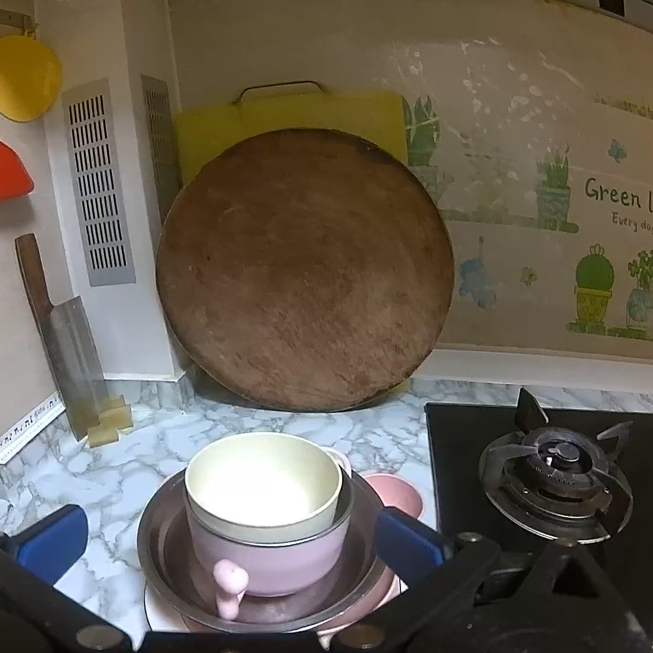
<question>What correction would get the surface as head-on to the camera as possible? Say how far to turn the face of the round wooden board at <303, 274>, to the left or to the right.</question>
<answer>turn it 5 deg to the right</answer>
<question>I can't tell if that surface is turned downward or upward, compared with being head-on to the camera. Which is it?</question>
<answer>downward</answer>
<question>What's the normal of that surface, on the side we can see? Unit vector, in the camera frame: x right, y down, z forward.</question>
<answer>x=-0.04, y=0.37, z=-0.93</answer>
